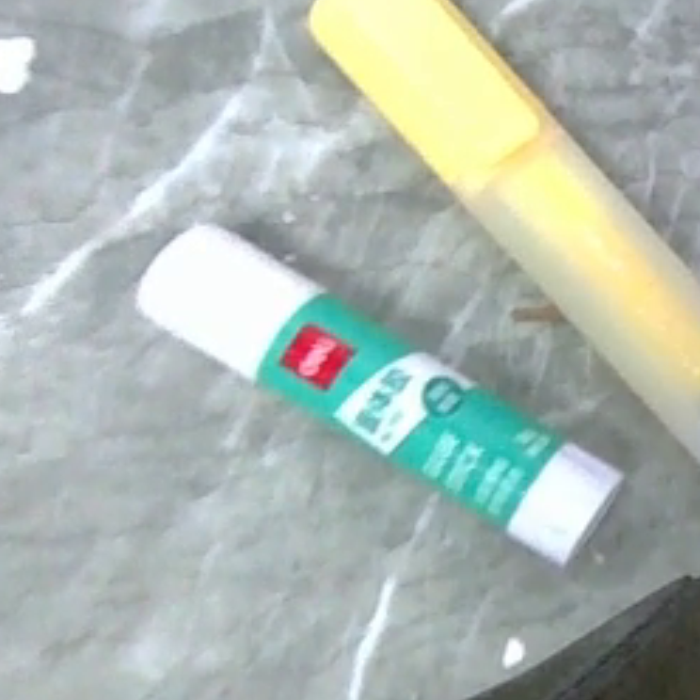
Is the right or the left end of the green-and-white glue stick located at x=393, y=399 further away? the left end
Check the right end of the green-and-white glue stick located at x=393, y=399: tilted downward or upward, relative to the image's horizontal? downward
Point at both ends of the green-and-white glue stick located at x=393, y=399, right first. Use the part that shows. x=599, y=521 and x=155, y=257
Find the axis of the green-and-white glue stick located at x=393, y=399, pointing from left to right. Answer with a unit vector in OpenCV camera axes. (0.80, 0.53, -0.29)
